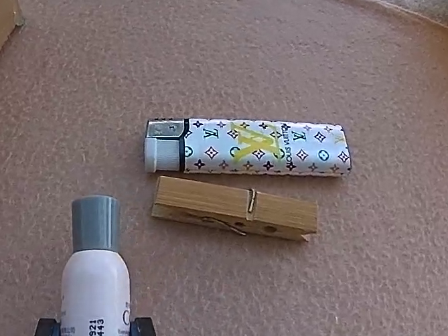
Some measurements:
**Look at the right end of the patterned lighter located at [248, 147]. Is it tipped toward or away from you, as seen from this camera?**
away from me

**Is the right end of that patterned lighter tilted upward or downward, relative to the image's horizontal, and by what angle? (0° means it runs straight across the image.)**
downward by 2 degrees

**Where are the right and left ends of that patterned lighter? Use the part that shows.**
[351, 152] and [144, 146]

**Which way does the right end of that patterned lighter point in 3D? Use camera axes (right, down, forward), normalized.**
[0.99, 0.01, 0.11]

